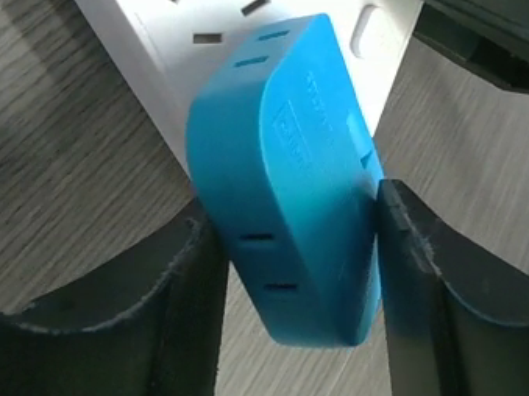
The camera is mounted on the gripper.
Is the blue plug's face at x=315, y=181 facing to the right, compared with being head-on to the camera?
Yes.
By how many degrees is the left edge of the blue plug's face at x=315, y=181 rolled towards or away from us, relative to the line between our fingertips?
Towards by 61 degrees.
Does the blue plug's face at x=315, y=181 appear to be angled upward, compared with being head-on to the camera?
Yes.
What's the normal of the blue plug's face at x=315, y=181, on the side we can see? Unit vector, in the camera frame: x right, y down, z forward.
[0.83, -0.08, -0.55]
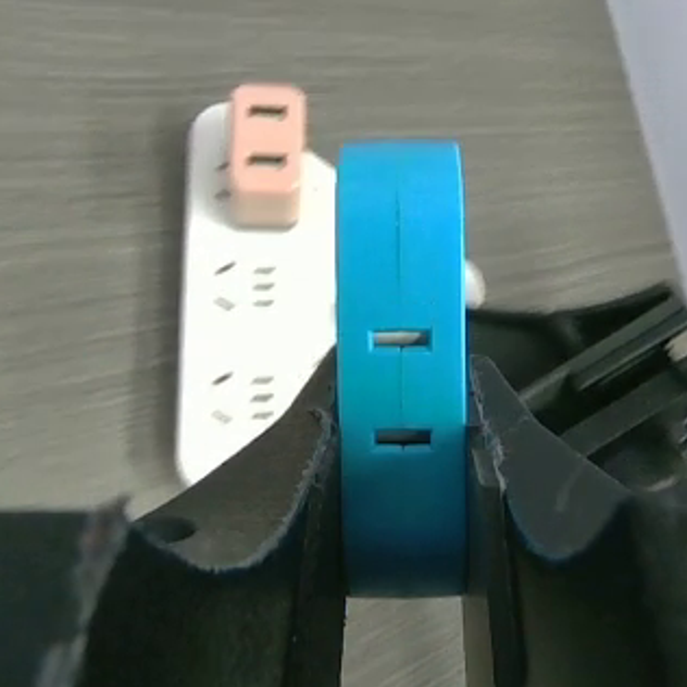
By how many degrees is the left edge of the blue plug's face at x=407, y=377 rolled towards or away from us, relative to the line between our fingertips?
Towards by 4 degrees.
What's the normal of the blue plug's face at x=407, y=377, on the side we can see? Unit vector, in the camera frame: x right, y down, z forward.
[-0.02, 0.10, -0.99]
